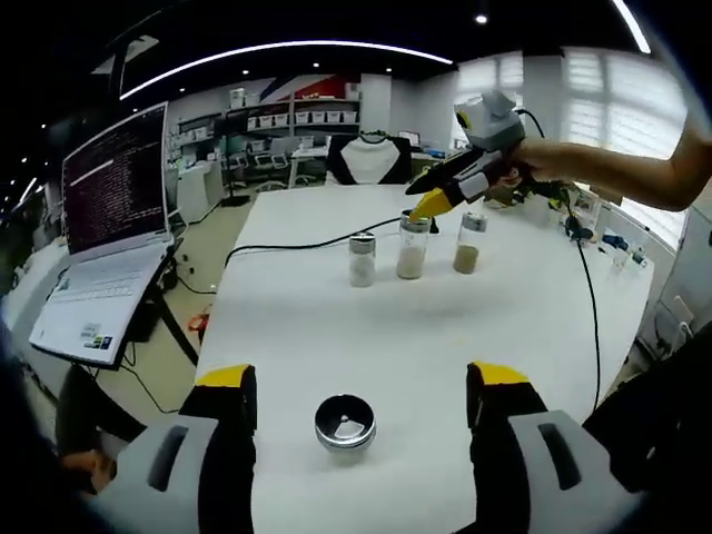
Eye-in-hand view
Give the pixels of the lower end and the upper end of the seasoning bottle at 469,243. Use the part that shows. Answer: 461,273 and 476,213
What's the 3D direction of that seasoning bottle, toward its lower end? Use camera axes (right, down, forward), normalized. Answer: [0.00, 0.85, 0.53]
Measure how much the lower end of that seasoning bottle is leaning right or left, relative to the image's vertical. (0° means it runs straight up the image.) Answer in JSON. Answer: {"direction": "left", "degrees": 13}
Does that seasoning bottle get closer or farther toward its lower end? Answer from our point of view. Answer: farther
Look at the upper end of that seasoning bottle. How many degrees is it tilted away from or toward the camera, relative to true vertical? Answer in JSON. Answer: {"direction": "none", "degrees": 0}
